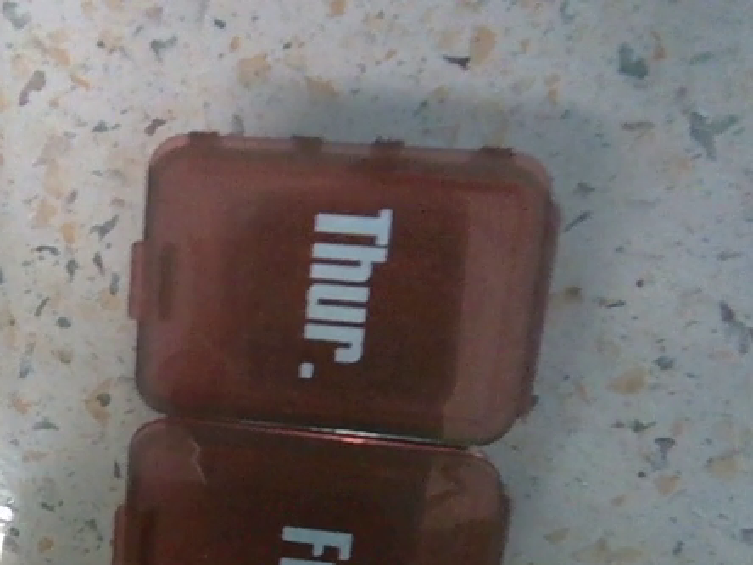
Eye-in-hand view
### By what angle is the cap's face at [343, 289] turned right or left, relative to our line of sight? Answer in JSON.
{"direction": "right", "degrees": 3}

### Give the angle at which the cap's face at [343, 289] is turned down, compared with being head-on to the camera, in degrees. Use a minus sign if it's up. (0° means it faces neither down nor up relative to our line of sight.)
-1

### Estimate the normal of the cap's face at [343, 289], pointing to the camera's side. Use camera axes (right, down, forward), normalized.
x=0.10, y=-0.03, z=-1.00

